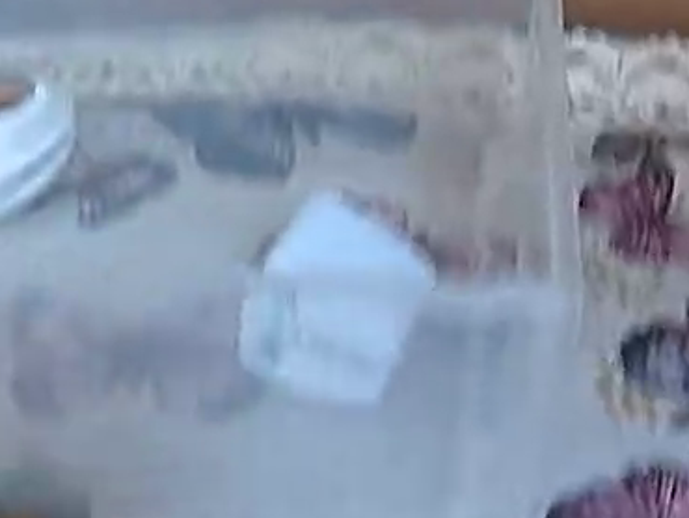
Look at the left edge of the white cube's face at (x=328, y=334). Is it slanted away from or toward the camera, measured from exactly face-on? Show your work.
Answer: Normal (right, down, forward): x=-0.16, y=0.61, z=-0.77
Result: Away
